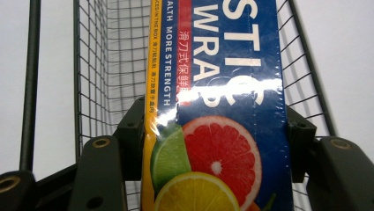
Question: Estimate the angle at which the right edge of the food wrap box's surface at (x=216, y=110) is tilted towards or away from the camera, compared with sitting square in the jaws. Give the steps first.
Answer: Normal (right, down, forward): (-0.02, -0.21, -0.98)
Line between the fingertips: (1.00, 0.00, 0.00)
Result: 1 degree towards

